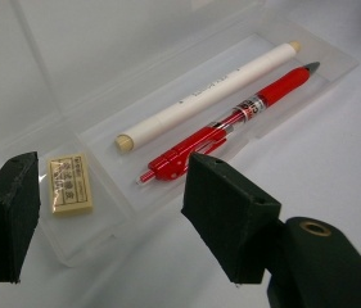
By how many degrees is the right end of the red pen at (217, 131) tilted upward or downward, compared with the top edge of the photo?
Up by 35 deg.

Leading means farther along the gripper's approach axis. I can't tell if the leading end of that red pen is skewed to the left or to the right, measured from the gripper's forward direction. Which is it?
Right.

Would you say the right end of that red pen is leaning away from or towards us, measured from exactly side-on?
Away.

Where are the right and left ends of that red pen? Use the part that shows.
(318, 62) and (139, 185)

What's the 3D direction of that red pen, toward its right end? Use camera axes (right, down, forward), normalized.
x=0.73, y=-0.52, z=0.44

